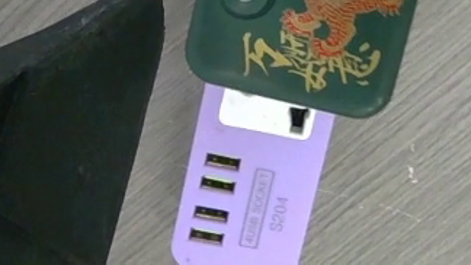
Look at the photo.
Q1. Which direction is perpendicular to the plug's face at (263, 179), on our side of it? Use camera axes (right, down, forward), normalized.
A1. x=-0.13, y=0.46, z=-0.88

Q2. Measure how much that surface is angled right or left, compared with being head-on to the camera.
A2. 6° left

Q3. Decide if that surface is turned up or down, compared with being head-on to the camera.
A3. down

